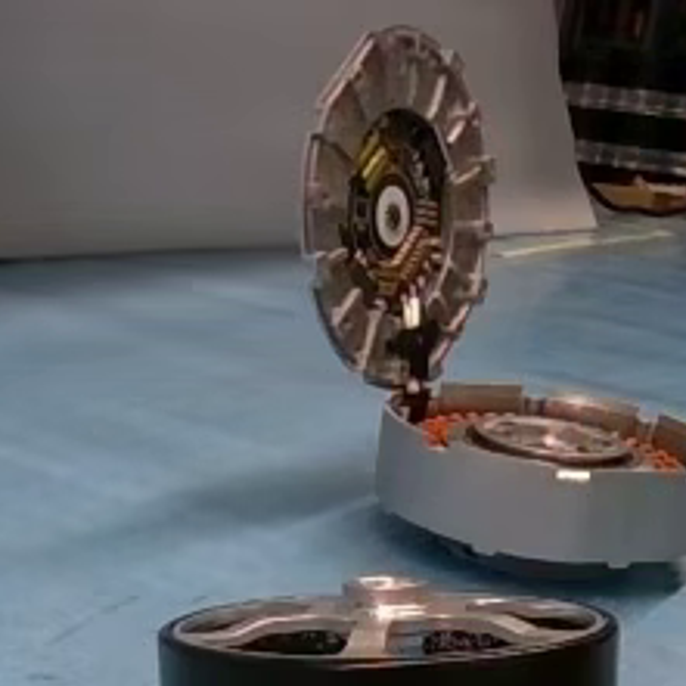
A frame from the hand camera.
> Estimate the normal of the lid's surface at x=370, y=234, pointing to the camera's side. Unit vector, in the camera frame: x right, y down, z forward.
(0.52, 0.09, -0.85)
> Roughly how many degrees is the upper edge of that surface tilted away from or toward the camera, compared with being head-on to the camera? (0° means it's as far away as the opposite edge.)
toward by 2 degrees
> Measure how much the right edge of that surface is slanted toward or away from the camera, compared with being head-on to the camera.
away by 32 degrees
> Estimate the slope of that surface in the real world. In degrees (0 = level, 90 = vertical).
82 degrees
